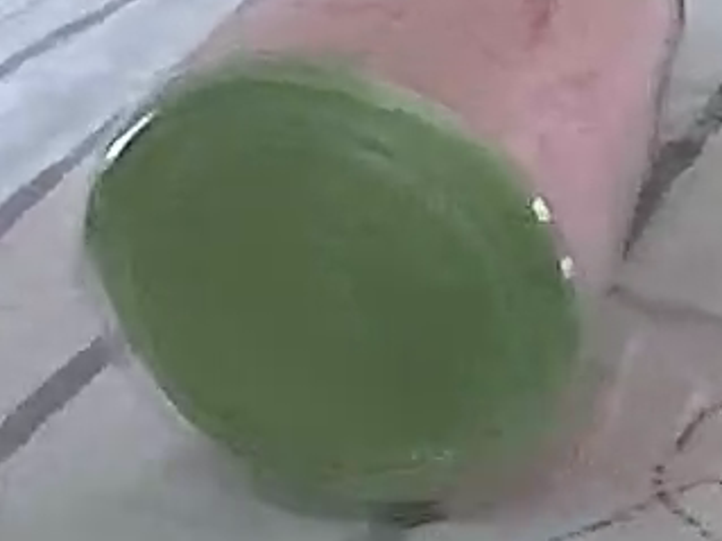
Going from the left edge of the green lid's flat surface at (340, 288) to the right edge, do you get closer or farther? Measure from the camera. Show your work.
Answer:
Normal (right, down, forward): (-0.25, 0.46, -0.85)
Result: closer
